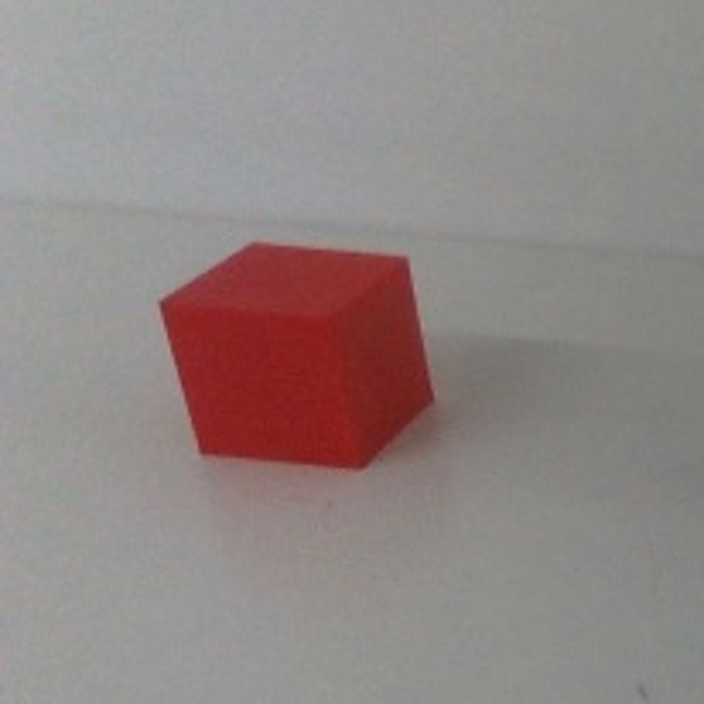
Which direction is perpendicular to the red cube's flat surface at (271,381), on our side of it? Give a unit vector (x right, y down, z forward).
x=-0.45, y=0.37, z=-0.81
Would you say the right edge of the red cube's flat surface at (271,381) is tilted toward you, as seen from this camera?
yep
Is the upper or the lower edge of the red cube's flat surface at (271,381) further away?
the lower edge
